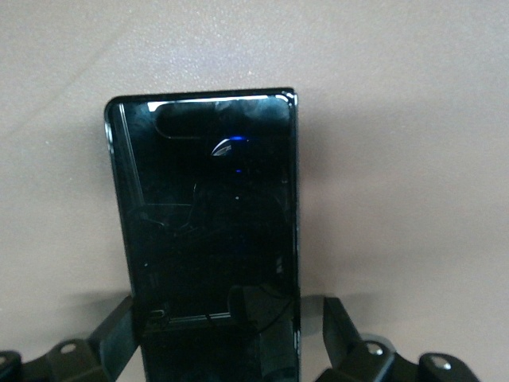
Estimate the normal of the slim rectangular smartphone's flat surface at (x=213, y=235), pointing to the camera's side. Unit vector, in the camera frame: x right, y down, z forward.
(0.04, 0.25, -0.97)
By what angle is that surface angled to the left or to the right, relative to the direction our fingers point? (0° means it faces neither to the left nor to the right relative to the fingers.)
2 deg right.
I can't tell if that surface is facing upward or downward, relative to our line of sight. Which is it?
Down.
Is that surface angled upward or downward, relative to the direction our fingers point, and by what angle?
8 deg down.
